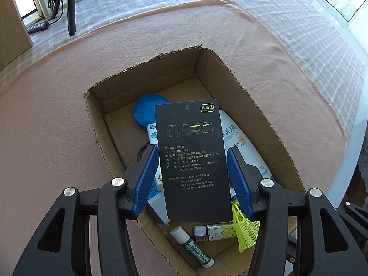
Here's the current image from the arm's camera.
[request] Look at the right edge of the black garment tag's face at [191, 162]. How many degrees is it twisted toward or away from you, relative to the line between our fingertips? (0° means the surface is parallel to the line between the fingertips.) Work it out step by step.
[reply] Normal (right, down, forward): x=-0.01, y=-0.09, z=-1.00
Line between the fingertips: x=1.00, y=0.01, z=-0.04
Result: 1° away.
